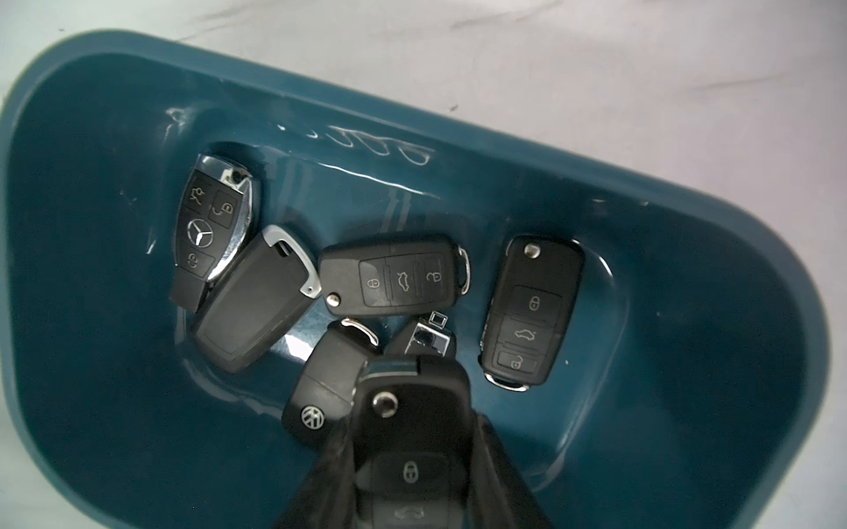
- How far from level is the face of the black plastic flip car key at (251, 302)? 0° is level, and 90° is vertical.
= 4 degrees.
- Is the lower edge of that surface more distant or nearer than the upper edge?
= More distant.
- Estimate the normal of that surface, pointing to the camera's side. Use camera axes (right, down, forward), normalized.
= x=-0.01, y=0.14, z=-0.99
